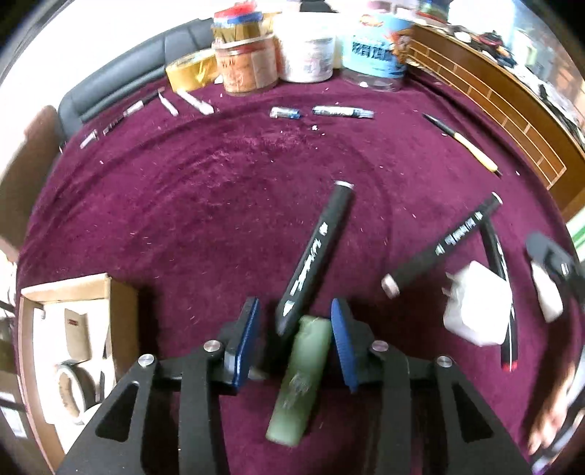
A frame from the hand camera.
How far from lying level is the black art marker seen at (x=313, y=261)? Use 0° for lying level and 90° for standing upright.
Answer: 1 deg.
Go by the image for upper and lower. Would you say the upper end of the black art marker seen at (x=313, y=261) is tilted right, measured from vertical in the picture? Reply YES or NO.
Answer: YES
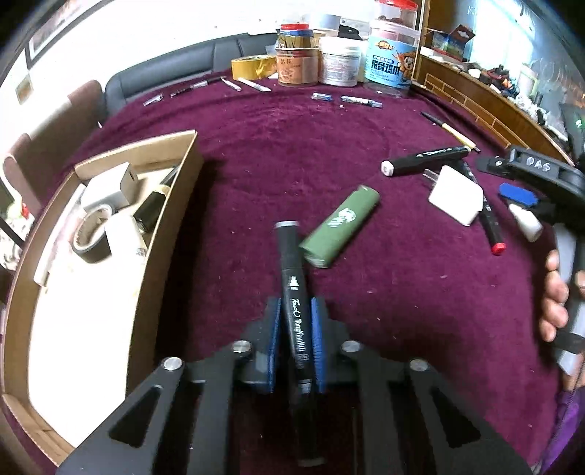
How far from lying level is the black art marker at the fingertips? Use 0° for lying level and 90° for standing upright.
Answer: 2 deg.
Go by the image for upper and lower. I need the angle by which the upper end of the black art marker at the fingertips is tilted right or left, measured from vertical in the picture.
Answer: Left by 4 deg.
